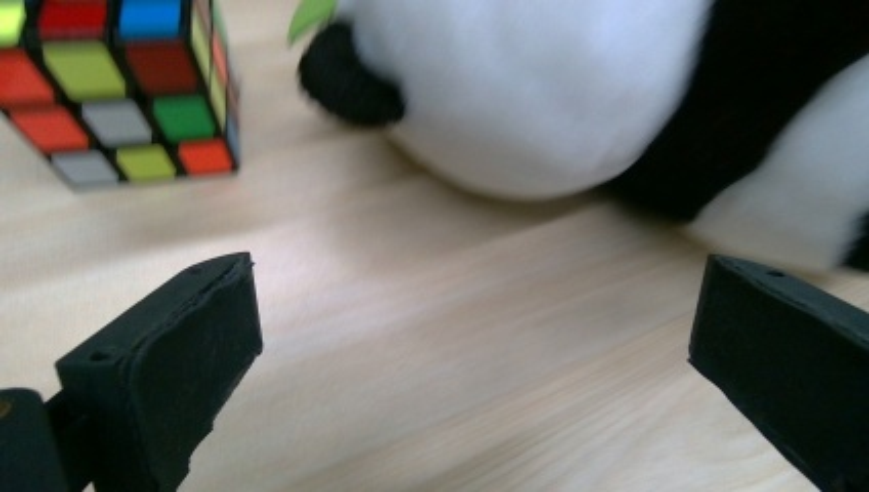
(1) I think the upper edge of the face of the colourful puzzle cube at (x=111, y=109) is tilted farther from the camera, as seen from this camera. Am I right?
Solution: no
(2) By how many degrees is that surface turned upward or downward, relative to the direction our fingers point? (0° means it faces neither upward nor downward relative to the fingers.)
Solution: 42 degrees downward
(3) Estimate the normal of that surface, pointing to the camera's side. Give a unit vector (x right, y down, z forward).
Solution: (0.22, 0.84, -0.49)
